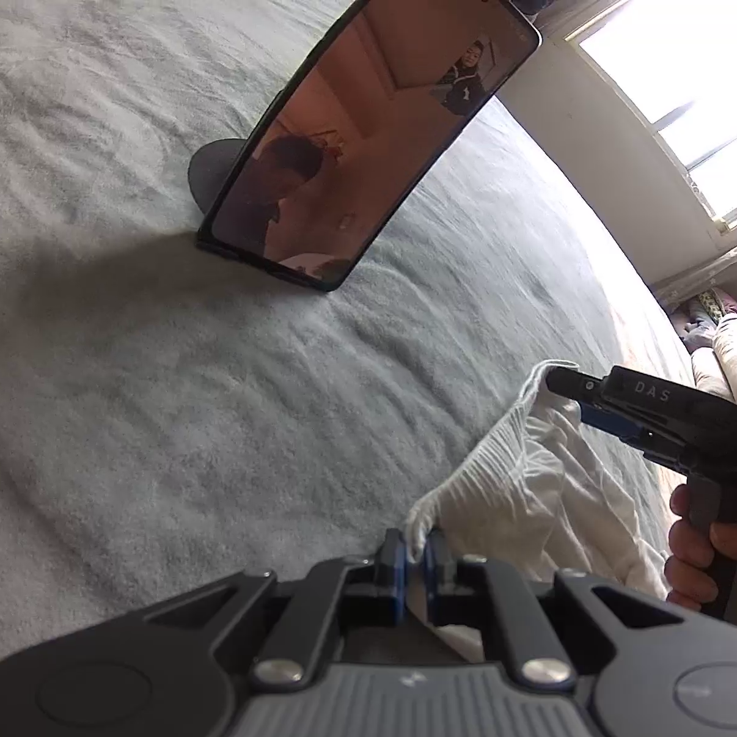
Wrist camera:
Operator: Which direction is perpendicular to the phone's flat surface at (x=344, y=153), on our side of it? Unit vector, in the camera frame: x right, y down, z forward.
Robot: [0.32, 0.64, -0.70]
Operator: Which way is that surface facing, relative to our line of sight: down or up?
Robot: Down.
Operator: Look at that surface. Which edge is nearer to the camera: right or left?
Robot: Left.
